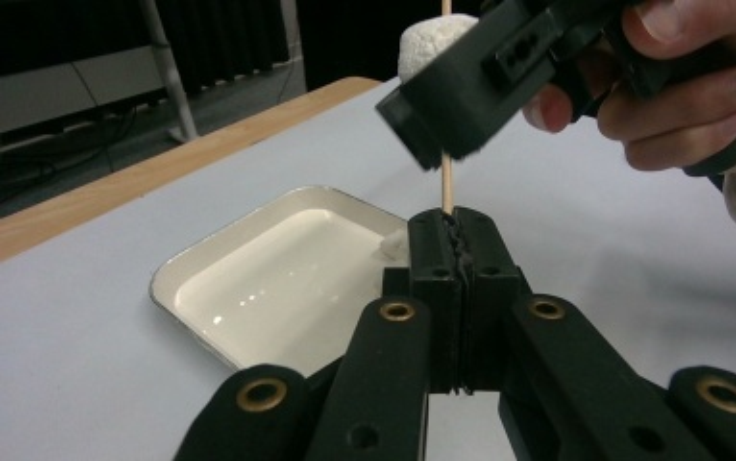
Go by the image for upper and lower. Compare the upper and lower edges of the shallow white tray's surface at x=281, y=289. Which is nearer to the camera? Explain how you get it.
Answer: Normal (right, down, forward): x=-0.04, y=-0.78, z=-0.63
Result: the lower edge
